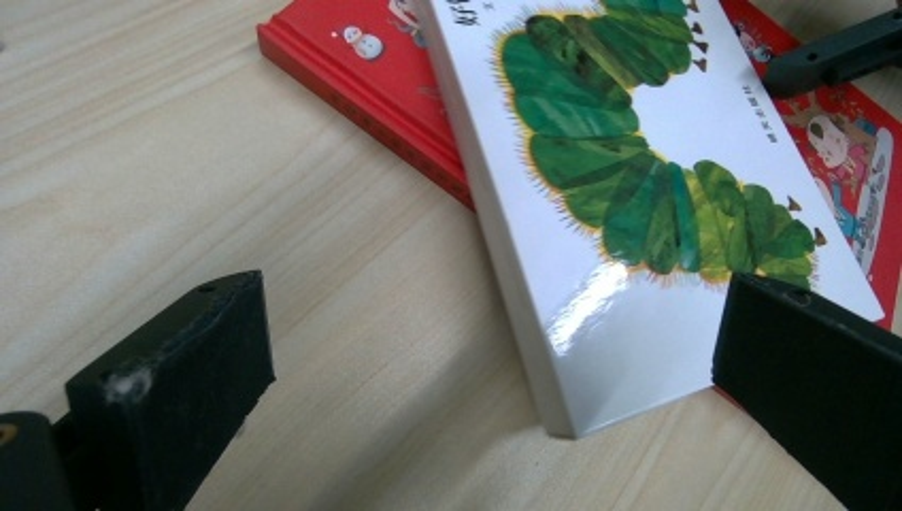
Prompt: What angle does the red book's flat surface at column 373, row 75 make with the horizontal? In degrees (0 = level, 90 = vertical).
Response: 1 degree

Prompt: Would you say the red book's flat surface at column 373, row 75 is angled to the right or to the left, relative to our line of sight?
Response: to the right

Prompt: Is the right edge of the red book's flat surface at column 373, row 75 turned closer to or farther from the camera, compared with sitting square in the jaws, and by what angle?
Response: 16 degrees farther from the camera

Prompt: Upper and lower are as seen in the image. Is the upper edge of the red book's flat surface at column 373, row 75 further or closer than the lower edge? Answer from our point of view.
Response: further

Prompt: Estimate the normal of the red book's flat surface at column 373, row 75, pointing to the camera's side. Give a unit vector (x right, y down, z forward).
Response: (0.27, -0.28, -0.92)

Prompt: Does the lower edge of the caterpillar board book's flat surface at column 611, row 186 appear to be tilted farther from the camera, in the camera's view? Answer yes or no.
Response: no

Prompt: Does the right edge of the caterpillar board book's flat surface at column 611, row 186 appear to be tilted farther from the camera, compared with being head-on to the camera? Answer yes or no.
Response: yes

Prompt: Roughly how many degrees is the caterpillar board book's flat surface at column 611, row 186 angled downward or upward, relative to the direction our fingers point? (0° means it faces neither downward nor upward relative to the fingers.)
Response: 38 degrees upward

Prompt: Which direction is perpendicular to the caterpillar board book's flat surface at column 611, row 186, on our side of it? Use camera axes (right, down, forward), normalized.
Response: (0.26, -0.32, -0.91)

